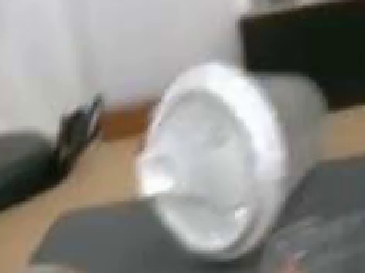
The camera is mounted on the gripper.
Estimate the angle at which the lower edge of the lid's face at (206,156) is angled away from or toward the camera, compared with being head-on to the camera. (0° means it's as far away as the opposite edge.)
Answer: 6 degrees away
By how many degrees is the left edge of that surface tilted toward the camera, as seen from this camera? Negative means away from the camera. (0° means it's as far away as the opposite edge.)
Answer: -29
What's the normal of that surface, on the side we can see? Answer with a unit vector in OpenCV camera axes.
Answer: [-0.51, 0.07, -0.86]
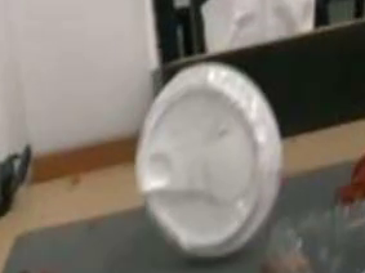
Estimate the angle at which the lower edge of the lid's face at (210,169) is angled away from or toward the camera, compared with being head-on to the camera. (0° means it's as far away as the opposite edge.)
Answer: 4 degrees away
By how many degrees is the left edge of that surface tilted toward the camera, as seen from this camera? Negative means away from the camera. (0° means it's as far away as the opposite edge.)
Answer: -14
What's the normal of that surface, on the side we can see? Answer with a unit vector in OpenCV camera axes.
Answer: [-0.28, 0.02, -0.96]
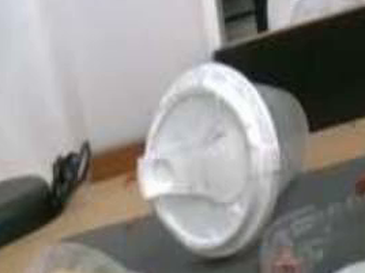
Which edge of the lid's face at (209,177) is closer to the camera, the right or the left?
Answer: Right
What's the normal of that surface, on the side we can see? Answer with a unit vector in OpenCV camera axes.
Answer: [-0.43, 0.09, -0.90]
